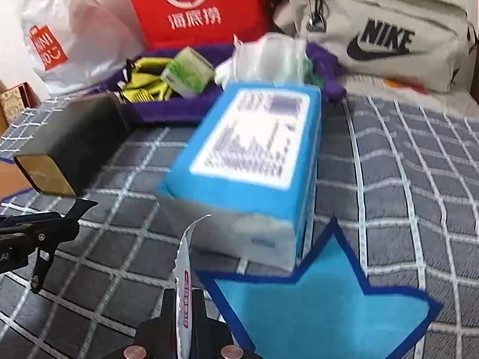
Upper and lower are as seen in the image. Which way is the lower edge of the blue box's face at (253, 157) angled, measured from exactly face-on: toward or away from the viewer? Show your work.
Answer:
Normal (right, down, forward): (-0.11, -0.70, -0.71)
Result: Toward.
